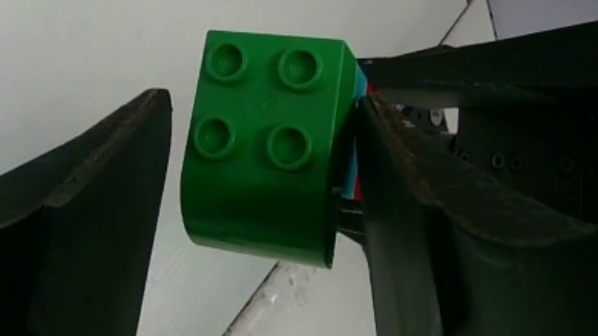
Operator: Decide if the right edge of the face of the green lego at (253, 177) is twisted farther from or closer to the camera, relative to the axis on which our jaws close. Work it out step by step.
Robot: Normal (right, down, forward): [-0.15, -0.02, -0.99]
Line between the fingertips: [1.00, 0.00, 0.02]
Result: closer
